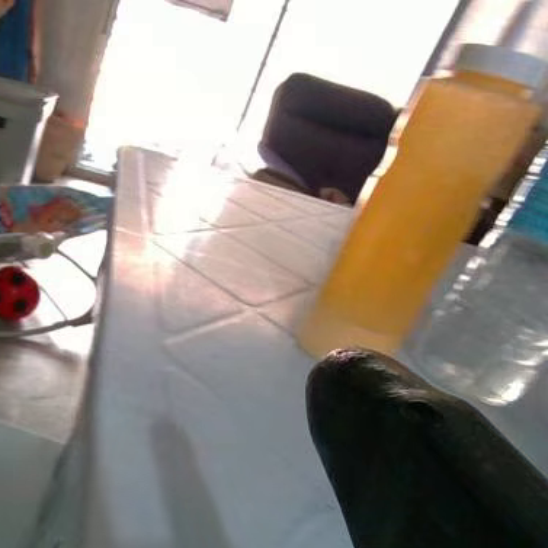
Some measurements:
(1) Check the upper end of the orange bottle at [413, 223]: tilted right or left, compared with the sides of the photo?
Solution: Right
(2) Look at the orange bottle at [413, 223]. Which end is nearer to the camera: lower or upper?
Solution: The upper end
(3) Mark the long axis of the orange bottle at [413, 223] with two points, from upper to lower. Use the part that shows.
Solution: [504, 48] and [340, 367]
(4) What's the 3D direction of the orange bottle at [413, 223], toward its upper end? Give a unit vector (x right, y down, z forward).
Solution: (0.34, -0.90, -0.28)
